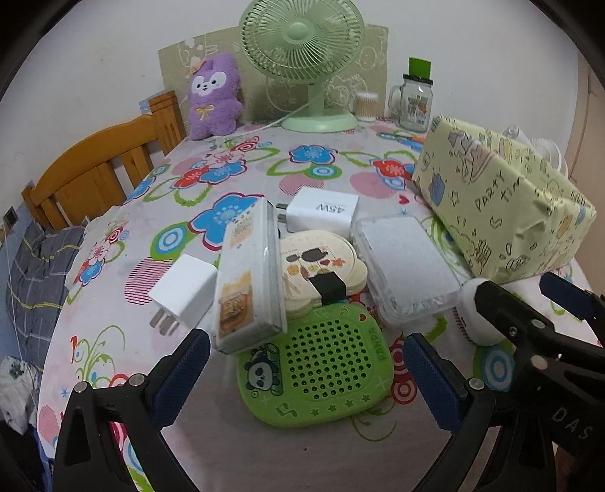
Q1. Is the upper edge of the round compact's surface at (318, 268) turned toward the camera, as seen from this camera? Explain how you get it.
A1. Normal (right, down, forward): x=-0.09, y=-0.78, z=-0.62
Result: No.

